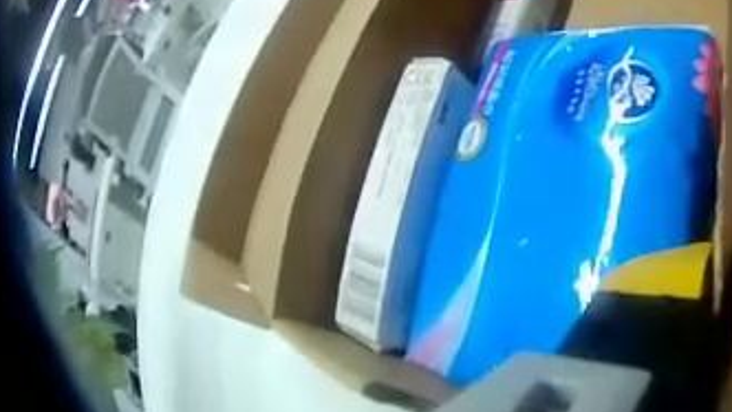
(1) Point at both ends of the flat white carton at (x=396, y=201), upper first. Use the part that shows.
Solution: (x=442, y=56) and (x=372, y=350)
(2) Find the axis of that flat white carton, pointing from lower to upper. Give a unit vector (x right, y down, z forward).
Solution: (0.31, -0.94, 0.12)
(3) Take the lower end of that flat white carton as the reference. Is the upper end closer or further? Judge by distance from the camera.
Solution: further
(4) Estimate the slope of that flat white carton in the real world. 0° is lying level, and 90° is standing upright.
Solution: 1 degree
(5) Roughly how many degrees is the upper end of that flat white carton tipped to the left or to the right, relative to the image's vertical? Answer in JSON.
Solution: {"direction": "right", "degrees": 13}
